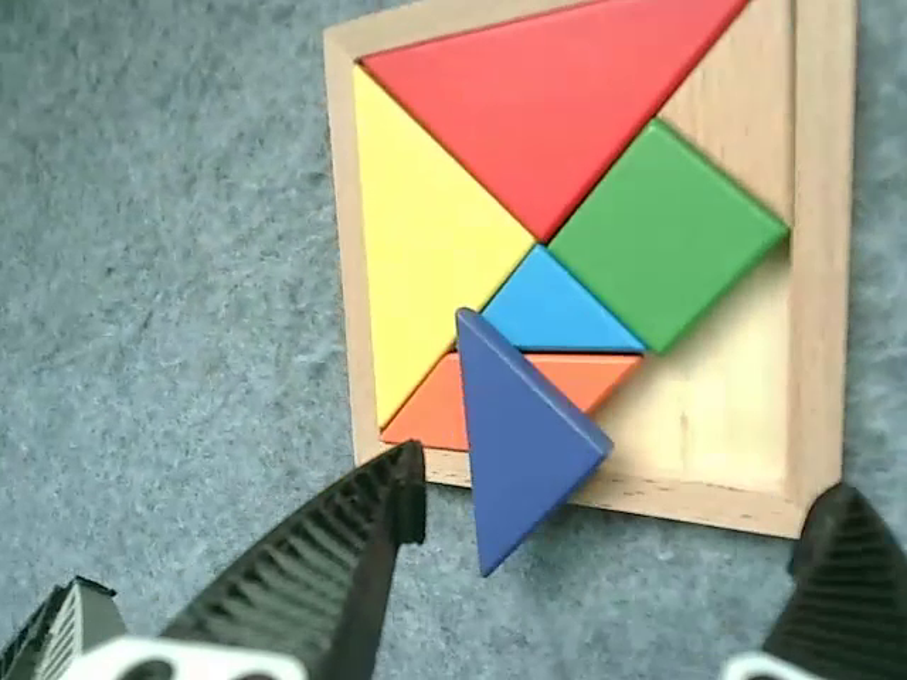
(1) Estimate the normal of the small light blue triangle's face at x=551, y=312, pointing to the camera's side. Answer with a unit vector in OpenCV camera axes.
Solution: [-0.49, 0.13, -0.86]
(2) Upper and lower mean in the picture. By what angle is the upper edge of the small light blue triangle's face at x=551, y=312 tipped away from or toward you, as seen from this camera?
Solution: Toward me by 5 deg.
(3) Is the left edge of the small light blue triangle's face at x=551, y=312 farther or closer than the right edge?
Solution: Farther.
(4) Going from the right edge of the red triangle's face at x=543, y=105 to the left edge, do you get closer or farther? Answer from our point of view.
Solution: Farther.
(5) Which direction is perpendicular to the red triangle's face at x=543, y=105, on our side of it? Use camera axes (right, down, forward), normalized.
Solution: [-0.50, 0.12, -0.86]
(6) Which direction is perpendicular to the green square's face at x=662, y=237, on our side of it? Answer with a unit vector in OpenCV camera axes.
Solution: [-0.50, 0.13, -0.85]
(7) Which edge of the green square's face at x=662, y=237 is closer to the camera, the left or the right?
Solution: The right edge.
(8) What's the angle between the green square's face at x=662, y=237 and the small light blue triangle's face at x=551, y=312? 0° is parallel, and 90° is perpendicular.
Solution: 1 deg.
